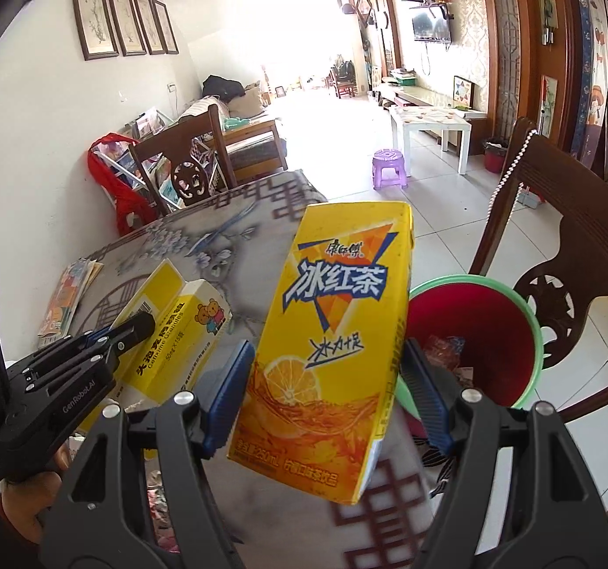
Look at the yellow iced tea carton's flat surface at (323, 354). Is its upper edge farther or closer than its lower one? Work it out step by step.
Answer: Normal (right, down, forward): [-0.39, -0.43, -0.82]
Result: farther
